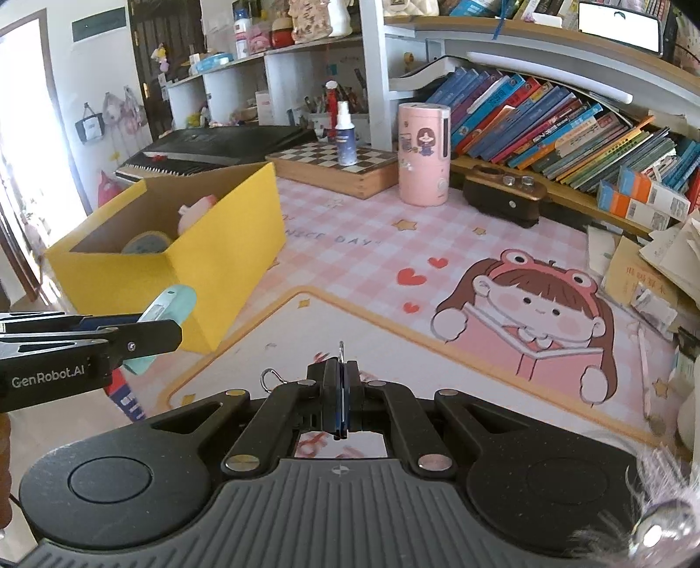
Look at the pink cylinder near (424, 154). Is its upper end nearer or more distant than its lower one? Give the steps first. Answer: Ends: upper (423, 103); lower (424, 206)
Axis, lower to upper (right, down, forward): (-0.08, -0.79, -0.60)
Result: nearer
